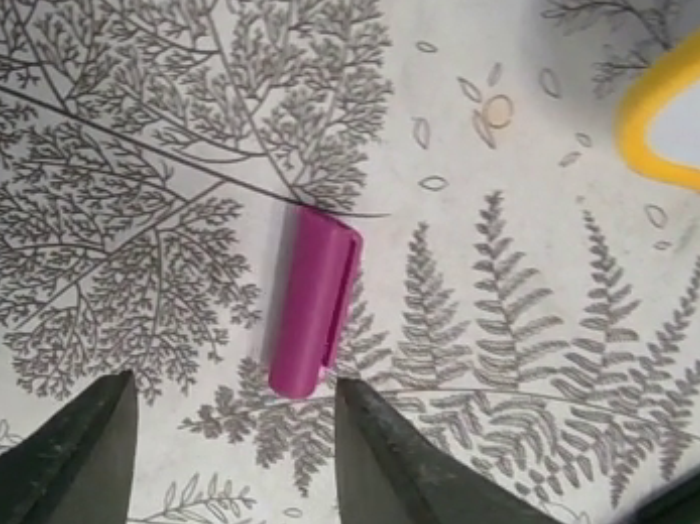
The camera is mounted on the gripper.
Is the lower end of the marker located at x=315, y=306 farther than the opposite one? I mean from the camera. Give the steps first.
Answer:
Ends: lower x=294, y=399; upper x=335, y=213
Axis, upper to lower (right, down, forward): x=-0.21, y=0.94, z=0.25
Result: yep
